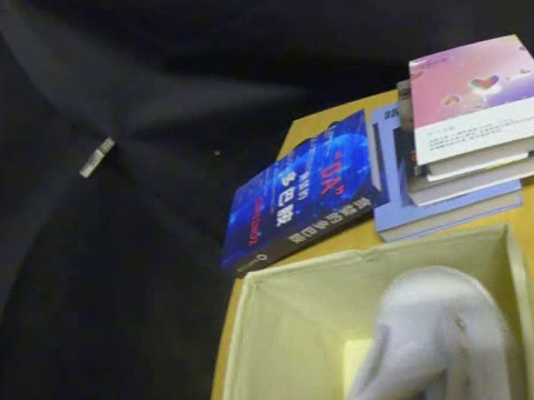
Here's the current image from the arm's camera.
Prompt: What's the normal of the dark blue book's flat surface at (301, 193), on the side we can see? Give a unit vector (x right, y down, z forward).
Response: x=-0.71, y=-0.51, z=-0.49

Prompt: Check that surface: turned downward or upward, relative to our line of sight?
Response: Up.

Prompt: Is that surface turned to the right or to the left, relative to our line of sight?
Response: Left.

